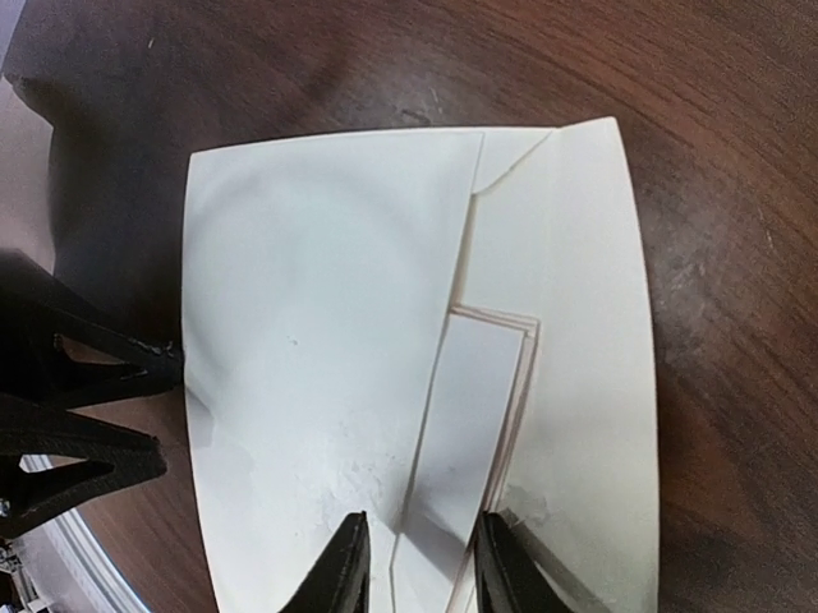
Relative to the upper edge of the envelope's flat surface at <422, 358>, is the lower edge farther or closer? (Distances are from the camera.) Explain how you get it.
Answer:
Normal (right, down, forward): (-0.41, 0.09, -0.91)
Result: farther
